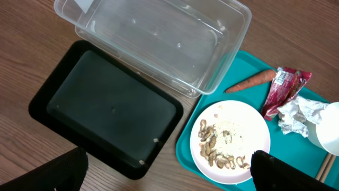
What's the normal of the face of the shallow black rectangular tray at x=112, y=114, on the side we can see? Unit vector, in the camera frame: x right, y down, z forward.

x=0.09, y=-0.06, z=-0.99

